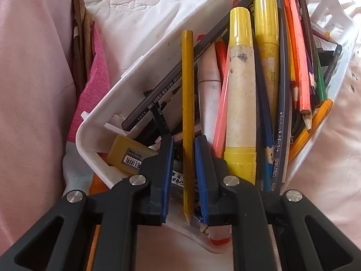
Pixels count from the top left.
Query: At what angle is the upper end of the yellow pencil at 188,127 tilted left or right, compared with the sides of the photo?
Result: 0°.
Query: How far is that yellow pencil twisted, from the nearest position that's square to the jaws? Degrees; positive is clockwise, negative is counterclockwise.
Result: -1
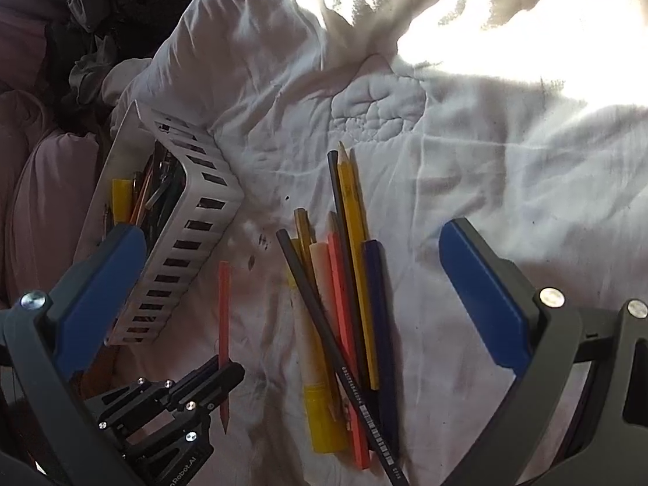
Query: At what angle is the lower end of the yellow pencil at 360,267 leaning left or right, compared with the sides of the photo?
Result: 7° right.
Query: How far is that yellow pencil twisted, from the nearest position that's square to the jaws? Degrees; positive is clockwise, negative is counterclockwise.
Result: -7
